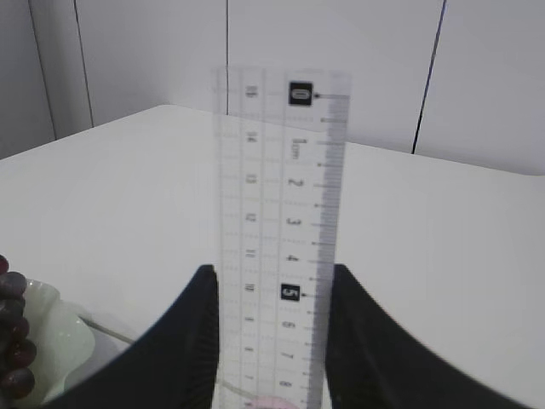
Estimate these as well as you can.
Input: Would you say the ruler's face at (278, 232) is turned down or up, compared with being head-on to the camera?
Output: Down
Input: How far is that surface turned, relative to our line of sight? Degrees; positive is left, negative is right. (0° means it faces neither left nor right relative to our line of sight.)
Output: 10
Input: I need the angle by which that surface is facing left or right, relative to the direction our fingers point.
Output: Left by 11 deg
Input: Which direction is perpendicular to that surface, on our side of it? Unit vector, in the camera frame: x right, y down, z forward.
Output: (-0.17, 0.35, -0.92)
